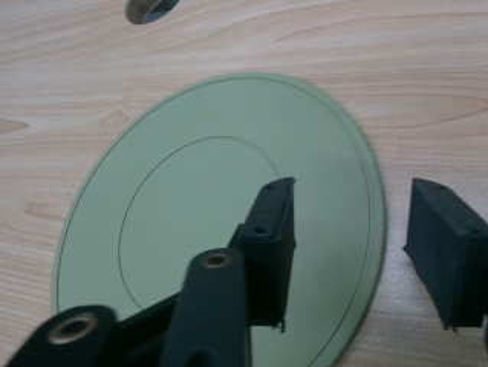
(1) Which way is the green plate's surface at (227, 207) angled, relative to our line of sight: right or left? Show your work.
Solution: Normal (right, down, forward): [-0.46, -0.37, -0.81]
Result: Left
